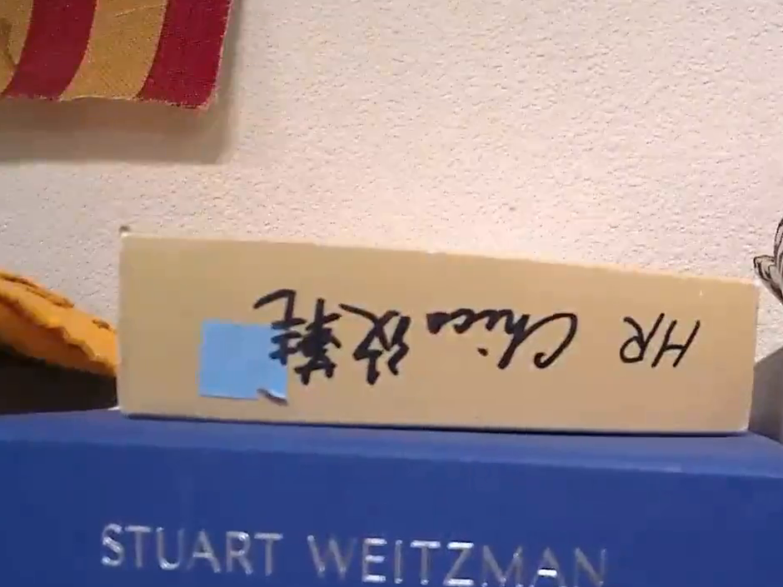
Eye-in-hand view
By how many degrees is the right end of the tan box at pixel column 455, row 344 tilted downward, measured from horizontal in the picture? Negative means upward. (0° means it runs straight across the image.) 4
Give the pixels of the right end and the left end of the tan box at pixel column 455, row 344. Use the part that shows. column 754, row 370 and column 118, row 325
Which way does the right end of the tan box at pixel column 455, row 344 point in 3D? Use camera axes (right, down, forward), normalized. x=1.00, y=0.06, z=0.01
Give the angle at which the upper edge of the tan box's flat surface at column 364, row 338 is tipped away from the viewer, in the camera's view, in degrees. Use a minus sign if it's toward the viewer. 0
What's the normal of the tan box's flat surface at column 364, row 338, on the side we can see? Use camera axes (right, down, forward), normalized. x=0.03, y=-0.05, z=-1.00
